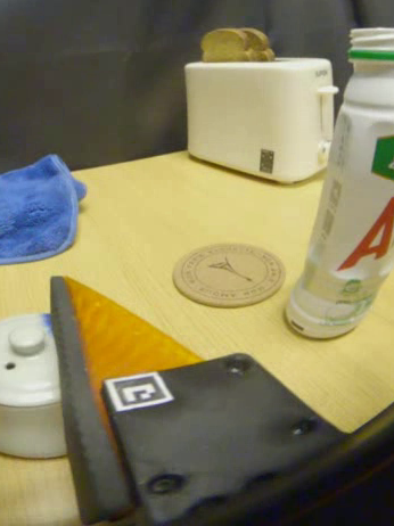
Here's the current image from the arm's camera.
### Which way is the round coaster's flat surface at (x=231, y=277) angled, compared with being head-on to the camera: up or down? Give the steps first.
Normal (right, down, forward): x=0.03, y=-0.82, z=-0.57
Result: up

